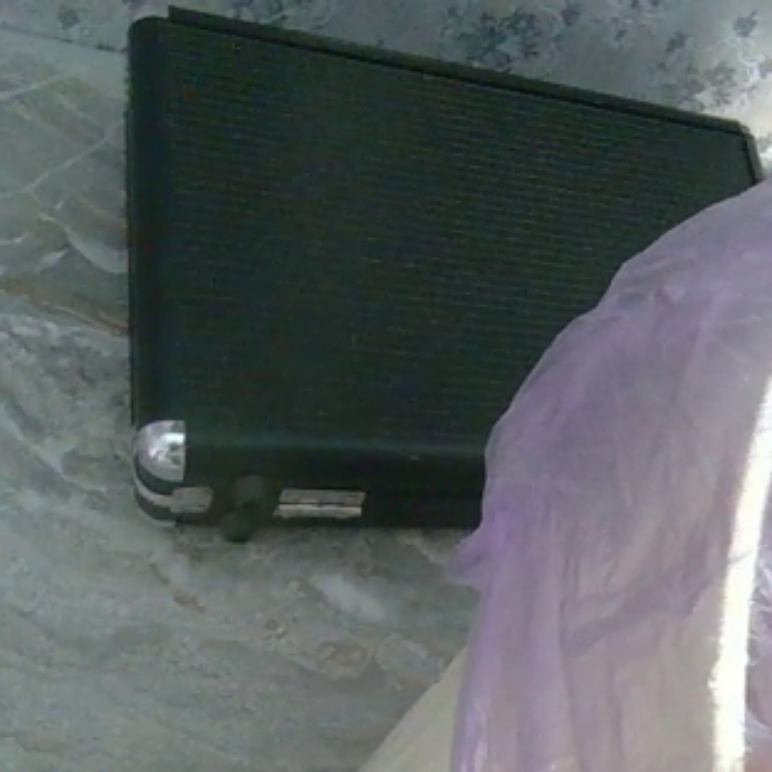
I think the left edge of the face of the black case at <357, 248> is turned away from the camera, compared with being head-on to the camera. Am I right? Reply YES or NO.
NO
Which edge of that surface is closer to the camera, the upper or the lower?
Lower
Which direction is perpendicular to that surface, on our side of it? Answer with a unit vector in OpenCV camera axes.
[0.26, -0.51, -0.82]
